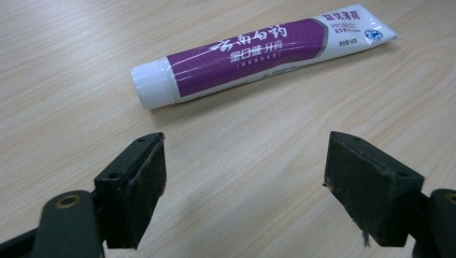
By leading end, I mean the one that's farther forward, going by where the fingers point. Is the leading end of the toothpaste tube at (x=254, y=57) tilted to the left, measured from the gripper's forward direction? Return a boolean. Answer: false
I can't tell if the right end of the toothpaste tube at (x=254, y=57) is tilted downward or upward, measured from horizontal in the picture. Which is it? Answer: up
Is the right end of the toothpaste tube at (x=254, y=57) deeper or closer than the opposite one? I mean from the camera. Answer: deeper
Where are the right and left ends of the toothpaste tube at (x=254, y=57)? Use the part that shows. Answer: (x=396, y=17) and (x=136, y=91)
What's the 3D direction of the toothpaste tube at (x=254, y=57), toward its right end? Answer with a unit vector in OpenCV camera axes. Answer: [0.91, -0.33, 0.25]
